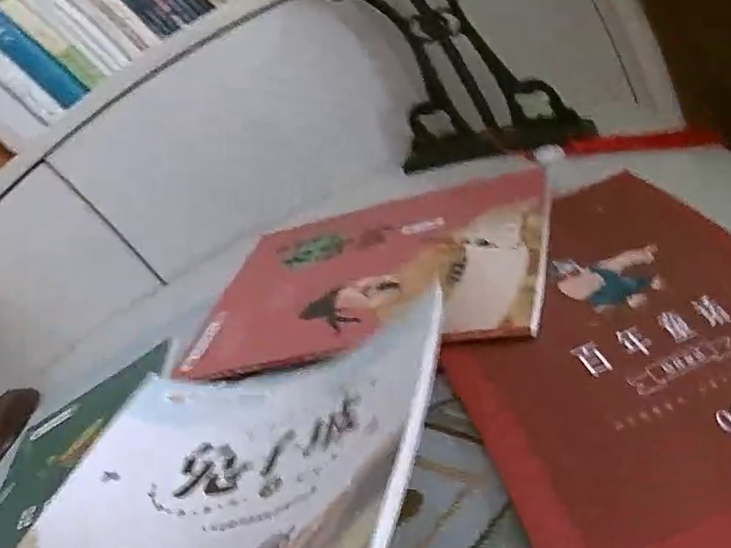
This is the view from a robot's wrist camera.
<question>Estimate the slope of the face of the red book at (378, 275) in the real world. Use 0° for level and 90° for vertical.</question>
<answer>3 degrees</answer>
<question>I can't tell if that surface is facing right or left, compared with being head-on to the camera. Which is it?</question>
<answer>left</answer>
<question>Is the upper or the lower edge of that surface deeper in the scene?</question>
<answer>the upper edge</answer>
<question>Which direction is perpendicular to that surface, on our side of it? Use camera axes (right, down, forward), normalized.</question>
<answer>(-0.45, -0.78, -0.42)</answer>
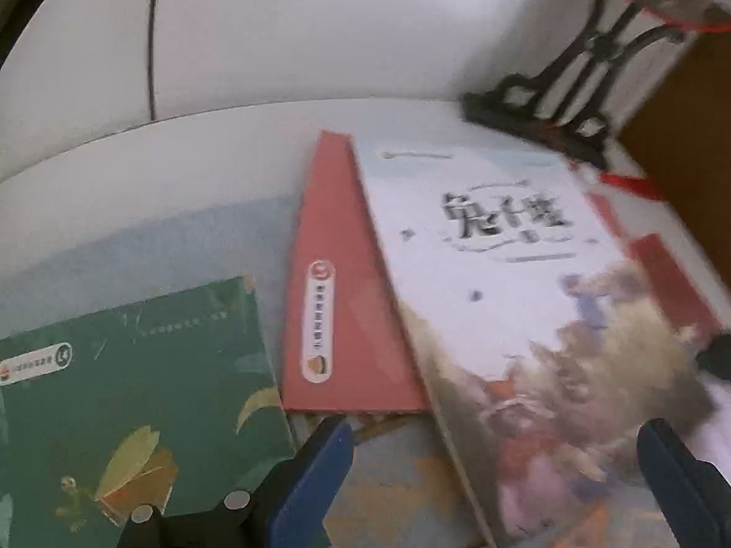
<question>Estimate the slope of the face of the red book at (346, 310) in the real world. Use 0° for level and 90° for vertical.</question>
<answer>0 degrees</answer>
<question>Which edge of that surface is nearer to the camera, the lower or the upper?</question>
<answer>the lower edge</answer>
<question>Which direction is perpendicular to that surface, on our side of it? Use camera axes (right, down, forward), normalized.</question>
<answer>(0.18, -0.57, -0.80)</answer>
